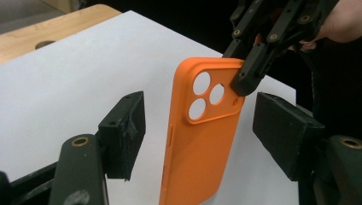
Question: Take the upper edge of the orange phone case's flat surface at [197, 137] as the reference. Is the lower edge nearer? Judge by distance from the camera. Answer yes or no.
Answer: no

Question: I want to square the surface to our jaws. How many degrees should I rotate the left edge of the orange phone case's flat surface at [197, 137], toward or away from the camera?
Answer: turn it 33° away from the camera

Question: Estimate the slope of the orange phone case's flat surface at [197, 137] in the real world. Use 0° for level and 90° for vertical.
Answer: 65°

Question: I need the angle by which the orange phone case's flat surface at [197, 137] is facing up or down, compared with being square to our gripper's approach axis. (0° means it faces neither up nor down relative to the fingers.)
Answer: 10° down

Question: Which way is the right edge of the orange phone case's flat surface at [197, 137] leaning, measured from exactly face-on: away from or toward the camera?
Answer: away

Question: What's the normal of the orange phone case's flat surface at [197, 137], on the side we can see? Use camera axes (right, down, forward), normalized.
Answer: (0.55, 0.38, -0.74)

